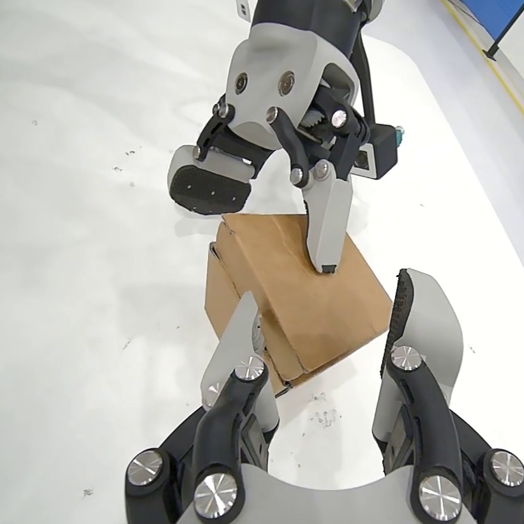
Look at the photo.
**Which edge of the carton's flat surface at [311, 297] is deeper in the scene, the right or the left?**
the right edge

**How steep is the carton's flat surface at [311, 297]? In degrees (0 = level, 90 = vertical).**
10 degrees

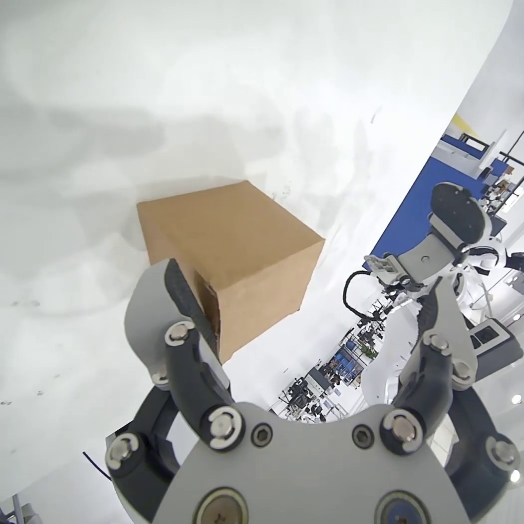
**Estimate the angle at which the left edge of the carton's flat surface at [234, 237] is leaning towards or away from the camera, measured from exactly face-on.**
3 degrees towards the camera

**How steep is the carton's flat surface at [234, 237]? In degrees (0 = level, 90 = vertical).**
90 degrees

